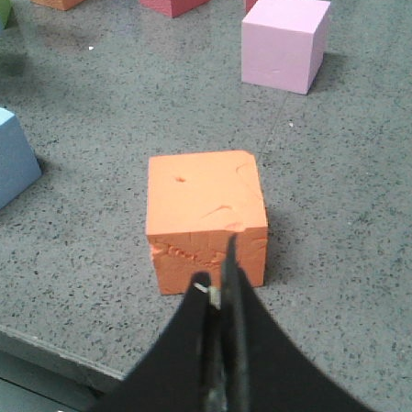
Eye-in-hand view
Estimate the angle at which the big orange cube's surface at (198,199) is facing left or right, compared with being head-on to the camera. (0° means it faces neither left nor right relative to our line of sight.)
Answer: 3 degrees left
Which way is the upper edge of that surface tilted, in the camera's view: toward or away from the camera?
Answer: Away
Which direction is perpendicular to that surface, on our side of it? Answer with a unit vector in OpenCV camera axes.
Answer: x=-0.03, y=-0.66, z=-0.75
